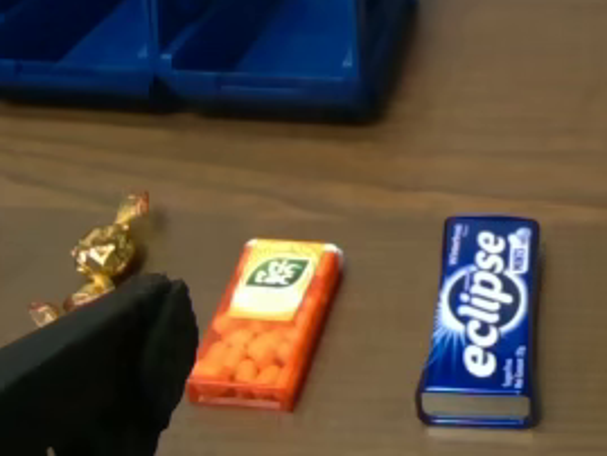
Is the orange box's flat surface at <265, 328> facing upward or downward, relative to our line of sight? Up
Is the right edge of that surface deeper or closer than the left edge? Closer
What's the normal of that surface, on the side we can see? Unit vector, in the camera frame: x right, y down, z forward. x=-0.20, y=-0.63, z=-0.75
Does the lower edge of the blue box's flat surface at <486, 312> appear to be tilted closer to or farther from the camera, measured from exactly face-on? Closer
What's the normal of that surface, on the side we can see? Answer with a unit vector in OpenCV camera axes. x=-0.18, y=-0.67, z=-0.72
